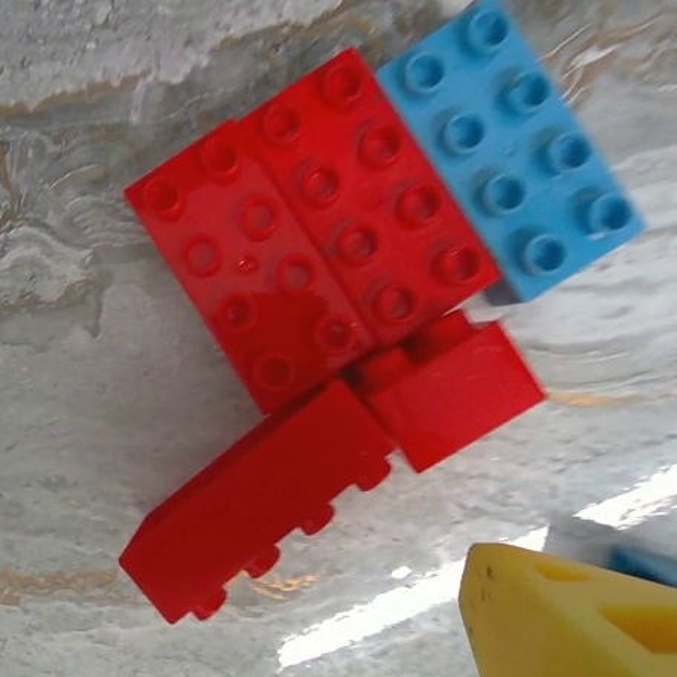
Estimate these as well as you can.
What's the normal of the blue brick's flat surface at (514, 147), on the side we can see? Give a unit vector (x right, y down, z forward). (0.15, -0.02, -0.99)
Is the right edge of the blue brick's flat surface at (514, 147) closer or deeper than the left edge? Deeper
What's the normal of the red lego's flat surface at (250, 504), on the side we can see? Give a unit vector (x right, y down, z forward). (0.10, -0.04, -0.99)
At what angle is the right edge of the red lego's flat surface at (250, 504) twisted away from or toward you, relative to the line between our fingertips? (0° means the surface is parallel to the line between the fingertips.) Toward by 6°
